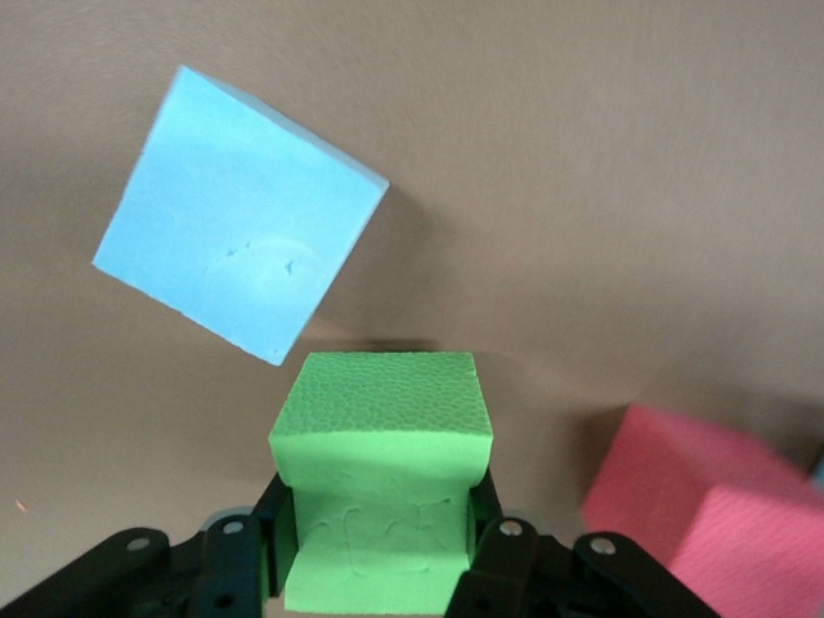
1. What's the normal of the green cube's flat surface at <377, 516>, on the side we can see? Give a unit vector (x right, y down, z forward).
(-0.01, 0.27, -0.96)
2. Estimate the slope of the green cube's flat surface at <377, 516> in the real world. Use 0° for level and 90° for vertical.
1°
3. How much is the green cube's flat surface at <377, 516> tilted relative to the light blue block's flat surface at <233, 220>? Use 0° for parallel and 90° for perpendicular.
1°
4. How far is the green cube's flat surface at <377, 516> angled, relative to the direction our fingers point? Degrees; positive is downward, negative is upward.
11
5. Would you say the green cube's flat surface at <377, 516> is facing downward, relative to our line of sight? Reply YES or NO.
YES
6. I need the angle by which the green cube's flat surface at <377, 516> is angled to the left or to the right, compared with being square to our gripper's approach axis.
0°
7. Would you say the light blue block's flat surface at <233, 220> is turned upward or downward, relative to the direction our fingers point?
Down
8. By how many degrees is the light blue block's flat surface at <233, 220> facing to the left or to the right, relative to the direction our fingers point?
1° right
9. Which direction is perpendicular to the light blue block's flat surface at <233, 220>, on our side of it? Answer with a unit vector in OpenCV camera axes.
(0.01, 0.27, -0.96)
